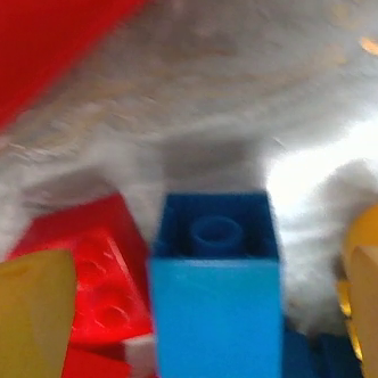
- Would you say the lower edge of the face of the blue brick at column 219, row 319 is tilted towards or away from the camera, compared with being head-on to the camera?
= Away.
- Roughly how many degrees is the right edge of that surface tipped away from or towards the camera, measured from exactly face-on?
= Towards by 1°.
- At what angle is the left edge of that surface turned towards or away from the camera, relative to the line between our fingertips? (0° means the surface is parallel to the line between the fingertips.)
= Away by 2°.
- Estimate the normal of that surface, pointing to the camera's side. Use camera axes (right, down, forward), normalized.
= [-0.07, 0.49, -0.87]
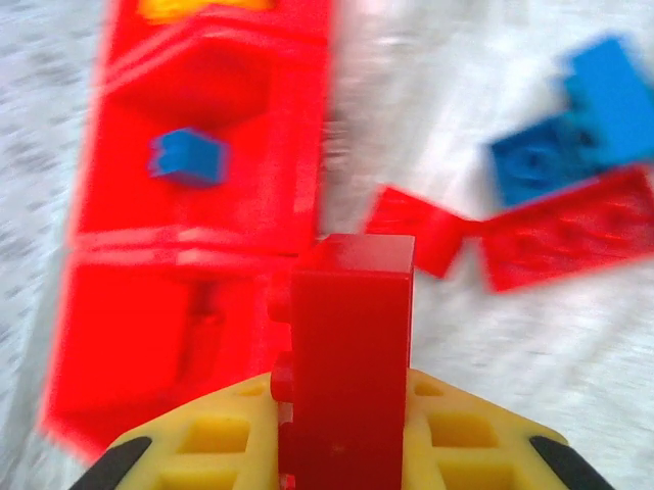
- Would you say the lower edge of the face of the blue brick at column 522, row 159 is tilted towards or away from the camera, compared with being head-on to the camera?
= Towards.
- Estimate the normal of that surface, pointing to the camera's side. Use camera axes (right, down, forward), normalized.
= [-0.62, -0.22, -0.76]
